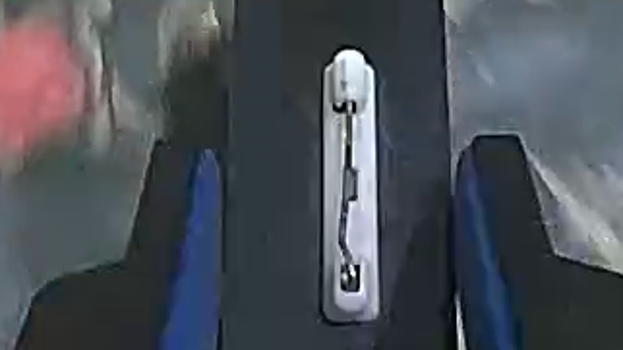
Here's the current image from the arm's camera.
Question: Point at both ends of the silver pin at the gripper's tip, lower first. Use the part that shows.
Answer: <350, 322> and <349, 47>

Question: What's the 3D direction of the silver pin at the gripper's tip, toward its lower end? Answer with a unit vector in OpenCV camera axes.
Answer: x=-0.01, y=0.92, z=-0.39

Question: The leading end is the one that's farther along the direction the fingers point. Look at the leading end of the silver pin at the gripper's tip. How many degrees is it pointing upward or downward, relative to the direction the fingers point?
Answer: Upward by 37 deg

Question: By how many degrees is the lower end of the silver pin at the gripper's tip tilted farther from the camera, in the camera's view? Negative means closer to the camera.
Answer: -23

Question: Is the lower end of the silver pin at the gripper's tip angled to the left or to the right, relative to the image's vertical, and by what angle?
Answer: 0 deg

